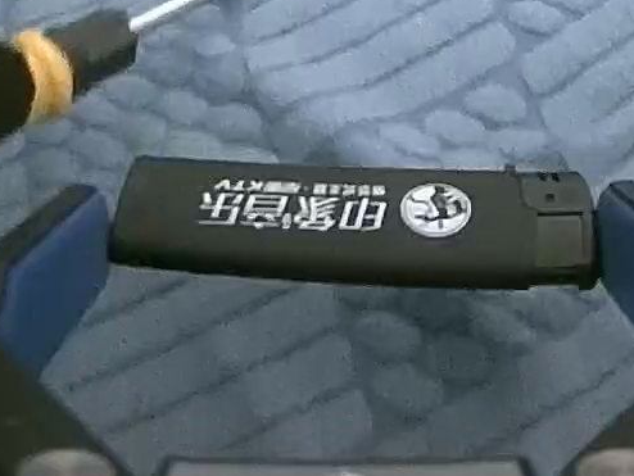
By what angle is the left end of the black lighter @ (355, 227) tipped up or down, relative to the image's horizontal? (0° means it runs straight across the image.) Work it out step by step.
Ends: left (110, 207); right (601, 236)
Result: 3° up

